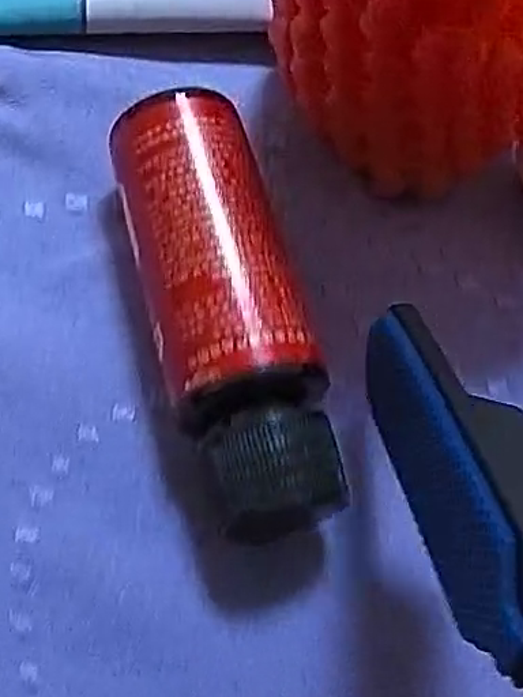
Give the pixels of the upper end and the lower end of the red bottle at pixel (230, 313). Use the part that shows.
(170, 90) and (287, 534)
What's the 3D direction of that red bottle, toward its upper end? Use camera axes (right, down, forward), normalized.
(-0.25, -0.92, 0.31)
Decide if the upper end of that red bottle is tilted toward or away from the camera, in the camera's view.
Away from the camera.
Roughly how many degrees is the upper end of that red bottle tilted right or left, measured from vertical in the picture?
Left by 15 deg.
